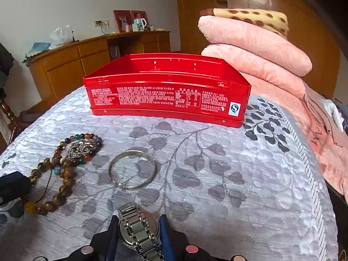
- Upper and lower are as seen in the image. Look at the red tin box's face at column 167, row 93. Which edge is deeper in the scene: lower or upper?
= Lower.
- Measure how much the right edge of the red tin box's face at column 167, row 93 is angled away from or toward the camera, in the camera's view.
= Toward by 8°.
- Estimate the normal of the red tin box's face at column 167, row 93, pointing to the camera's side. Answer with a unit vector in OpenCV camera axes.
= x=-0.11, y=0.55, z=-0.82
